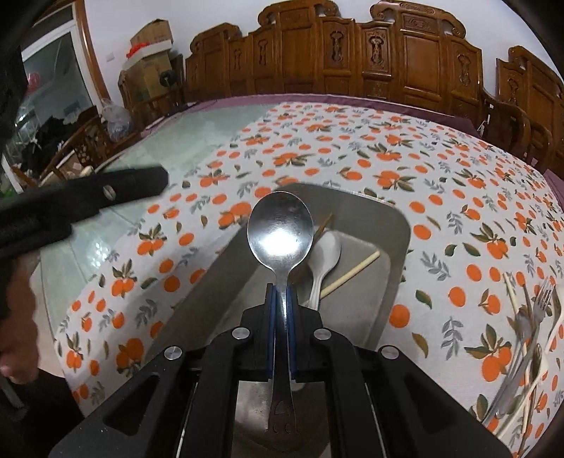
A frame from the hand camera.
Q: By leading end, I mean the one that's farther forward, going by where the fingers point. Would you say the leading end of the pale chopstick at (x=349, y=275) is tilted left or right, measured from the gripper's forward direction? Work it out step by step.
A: Ends: right (x=379, y=252); left (x=318, y=296)
Axis, left to right (right, down, forward): (0.85, -0.48, 0.24)
Fingers: (-0.01, -0.22, 0.98)
Result: right
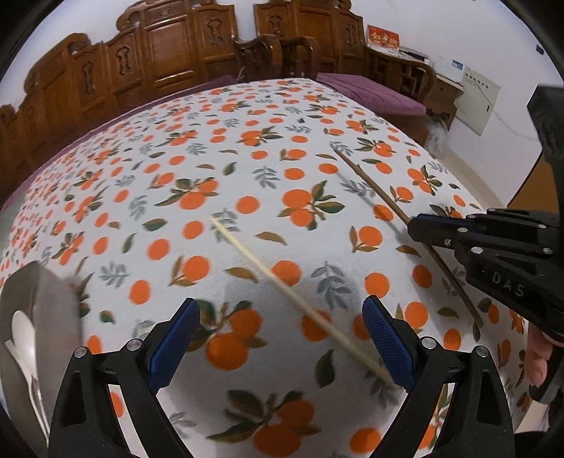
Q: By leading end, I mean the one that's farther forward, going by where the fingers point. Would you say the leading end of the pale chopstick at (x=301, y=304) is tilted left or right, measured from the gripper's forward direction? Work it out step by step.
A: Ends: left (x=210, y=217); right (x=396, y=384)
Axis, right to left (right, down, forward): (-0.71, -0.57, 0.43)
Fingers: (-0.01, -0.22, 0.98)
Result: left
